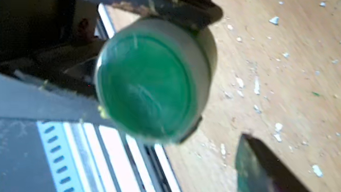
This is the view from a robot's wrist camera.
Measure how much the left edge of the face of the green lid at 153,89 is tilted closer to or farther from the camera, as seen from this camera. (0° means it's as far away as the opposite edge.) 14° farther from the camera.
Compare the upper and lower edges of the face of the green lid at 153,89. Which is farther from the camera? The lower edge.
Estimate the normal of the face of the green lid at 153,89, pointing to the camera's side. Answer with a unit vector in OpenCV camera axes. [-0.18, 0.32, -0.93]
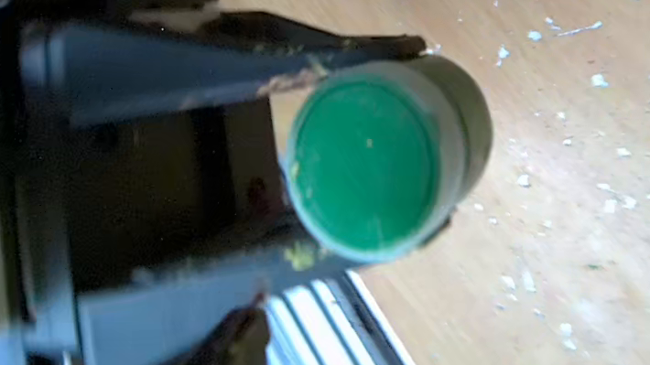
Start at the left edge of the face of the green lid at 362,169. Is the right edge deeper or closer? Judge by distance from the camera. Closer.
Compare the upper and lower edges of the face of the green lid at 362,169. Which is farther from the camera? The lower edge.
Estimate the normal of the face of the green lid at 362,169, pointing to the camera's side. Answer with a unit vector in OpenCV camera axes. [-0.36, 0.20, -0.91]
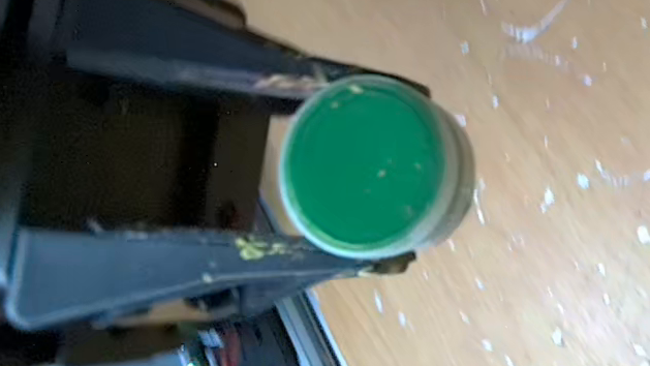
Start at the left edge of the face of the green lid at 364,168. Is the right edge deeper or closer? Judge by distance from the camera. Closer.
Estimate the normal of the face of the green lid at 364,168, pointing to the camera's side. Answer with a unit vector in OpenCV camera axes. [-0.29, 0.00, -0.96]
